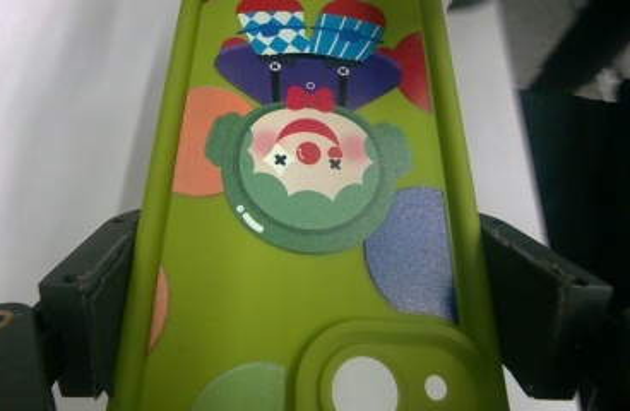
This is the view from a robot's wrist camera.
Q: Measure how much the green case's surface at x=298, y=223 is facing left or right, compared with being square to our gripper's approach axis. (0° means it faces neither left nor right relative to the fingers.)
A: 1° right
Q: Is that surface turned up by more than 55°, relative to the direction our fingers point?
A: No
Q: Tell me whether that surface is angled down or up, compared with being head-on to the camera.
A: Up
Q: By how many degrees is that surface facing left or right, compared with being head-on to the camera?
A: 6° right
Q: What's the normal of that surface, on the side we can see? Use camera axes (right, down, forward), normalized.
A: (0.13, -0.33, -0.93)
